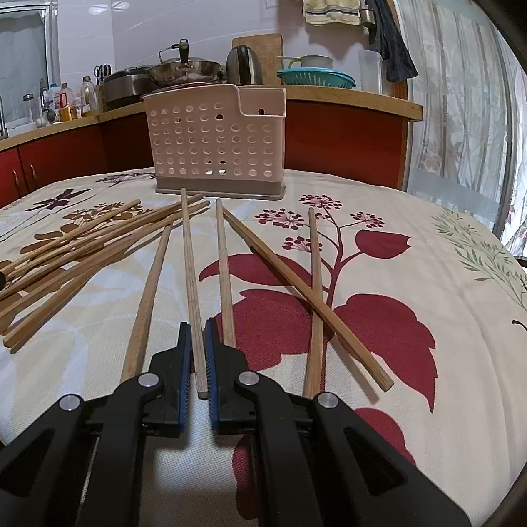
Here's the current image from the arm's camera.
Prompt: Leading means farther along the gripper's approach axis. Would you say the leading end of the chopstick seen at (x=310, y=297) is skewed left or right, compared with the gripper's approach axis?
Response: left

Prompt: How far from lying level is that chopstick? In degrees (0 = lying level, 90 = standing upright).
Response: 3 deg

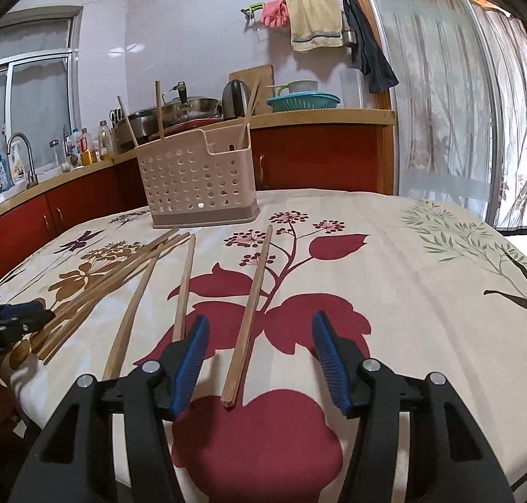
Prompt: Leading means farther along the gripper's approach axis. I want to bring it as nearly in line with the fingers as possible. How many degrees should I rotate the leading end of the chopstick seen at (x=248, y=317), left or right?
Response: turn it 8 deg left

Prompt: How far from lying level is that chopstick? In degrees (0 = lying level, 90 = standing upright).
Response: 1 deg

